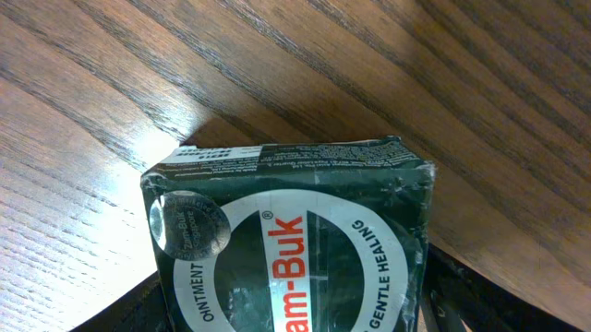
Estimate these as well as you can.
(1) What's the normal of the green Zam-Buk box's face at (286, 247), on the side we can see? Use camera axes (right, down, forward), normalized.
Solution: (0.00, 0.30, -0.95)
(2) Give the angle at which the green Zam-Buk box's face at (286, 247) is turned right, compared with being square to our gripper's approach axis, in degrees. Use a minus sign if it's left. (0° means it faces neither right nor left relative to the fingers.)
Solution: 0
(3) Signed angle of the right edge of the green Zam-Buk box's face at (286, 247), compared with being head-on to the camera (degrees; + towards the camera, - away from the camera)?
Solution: 2
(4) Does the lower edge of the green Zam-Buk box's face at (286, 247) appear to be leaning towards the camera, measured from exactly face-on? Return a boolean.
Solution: false
